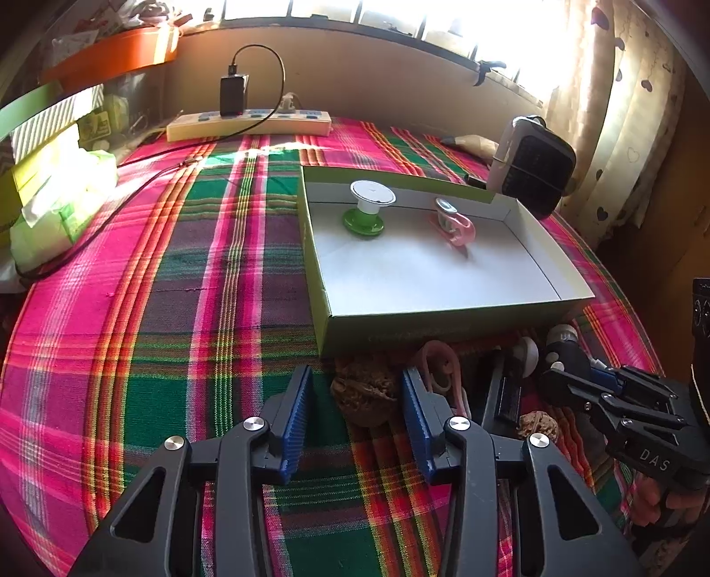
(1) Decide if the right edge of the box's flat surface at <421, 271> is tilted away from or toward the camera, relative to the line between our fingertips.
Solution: Away
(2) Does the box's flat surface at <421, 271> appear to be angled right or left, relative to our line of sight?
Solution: Right
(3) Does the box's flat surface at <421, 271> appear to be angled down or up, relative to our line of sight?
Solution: Up
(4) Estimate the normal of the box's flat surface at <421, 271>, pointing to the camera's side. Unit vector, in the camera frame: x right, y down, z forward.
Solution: x=0.20, y=-0.64, z=-0.74
